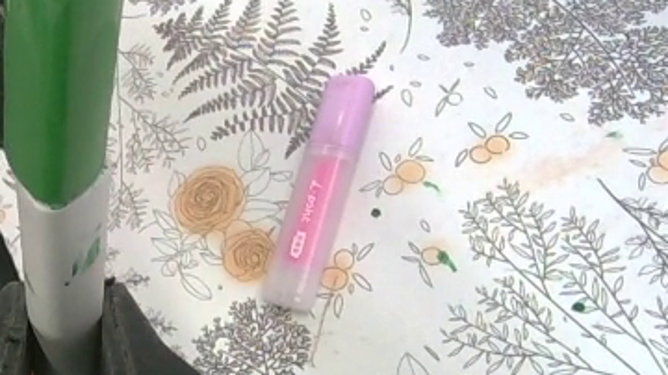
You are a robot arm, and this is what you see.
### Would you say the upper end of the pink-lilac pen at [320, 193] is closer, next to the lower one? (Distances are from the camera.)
No

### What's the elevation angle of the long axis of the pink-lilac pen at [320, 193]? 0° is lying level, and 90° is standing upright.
3°

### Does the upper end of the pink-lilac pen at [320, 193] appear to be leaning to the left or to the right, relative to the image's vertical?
Right

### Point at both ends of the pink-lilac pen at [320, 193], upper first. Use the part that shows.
[357, 75] and [283, 306]

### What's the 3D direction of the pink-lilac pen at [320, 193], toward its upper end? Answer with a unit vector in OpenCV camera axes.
(0.27, -0.90, 0.36)

